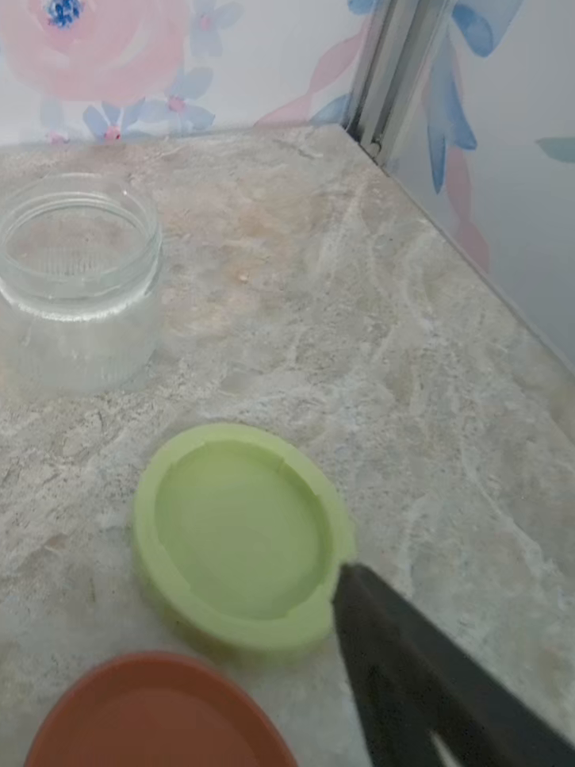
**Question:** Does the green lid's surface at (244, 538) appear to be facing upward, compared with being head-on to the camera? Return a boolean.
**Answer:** true

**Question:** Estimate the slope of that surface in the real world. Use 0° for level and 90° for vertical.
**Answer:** 5°

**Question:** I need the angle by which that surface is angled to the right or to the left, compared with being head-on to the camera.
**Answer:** right by 13°

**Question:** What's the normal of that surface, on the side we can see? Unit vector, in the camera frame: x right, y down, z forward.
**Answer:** x=0.26, y=-0.55, z=-0.80

